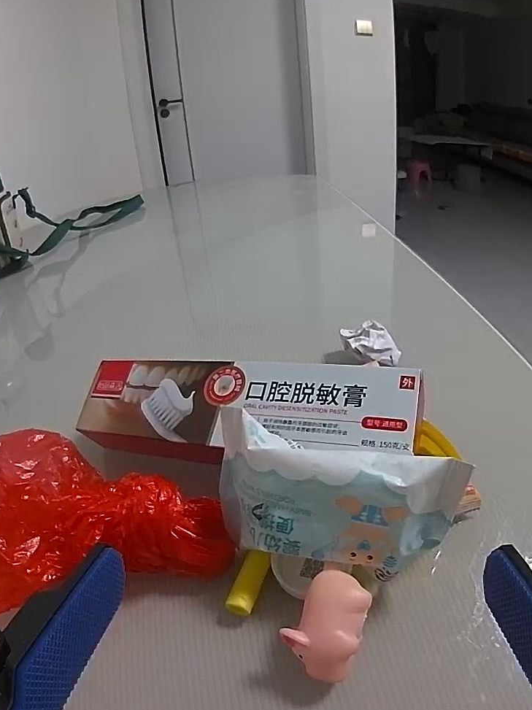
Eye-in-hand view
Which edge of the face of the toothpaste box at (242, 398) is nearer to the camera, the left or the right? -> Right.
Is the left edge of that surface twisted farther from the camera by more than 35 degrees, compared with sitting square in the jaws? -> Nope.
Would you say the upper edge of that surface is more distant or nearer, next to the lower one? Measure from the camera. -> More distant.
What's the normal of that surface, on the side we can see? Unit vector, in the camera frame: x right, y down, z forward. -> (-0.34, -0.54, -0.77)
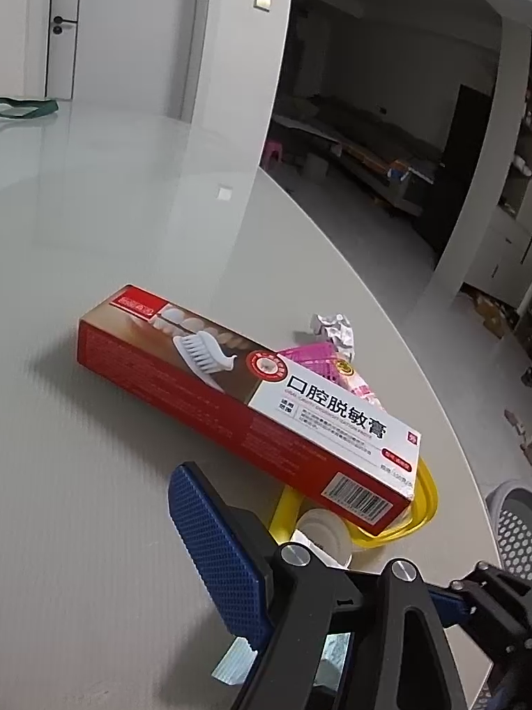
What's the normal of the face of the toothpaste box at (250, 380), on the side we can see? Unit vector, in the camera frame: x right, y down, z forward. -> (0.29, -0.74, -0.60)
